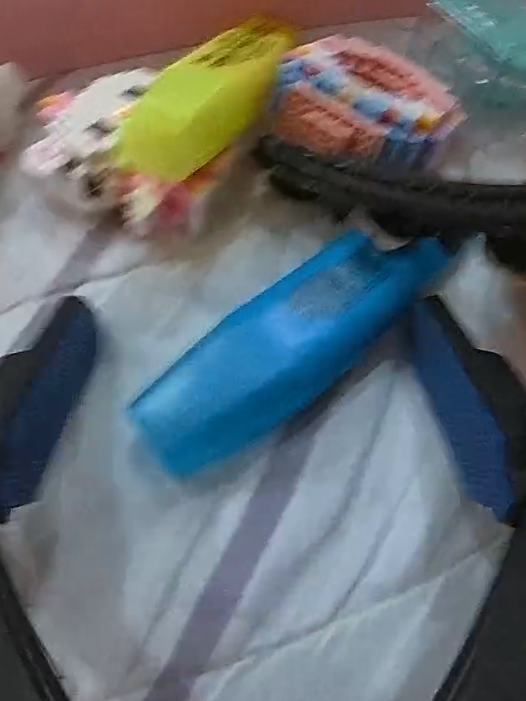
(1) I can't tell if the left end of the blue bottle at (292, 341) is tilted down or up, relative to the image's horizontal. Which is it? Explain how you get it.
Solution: Ends: left (147, 445); right (429, 226)
Result: down
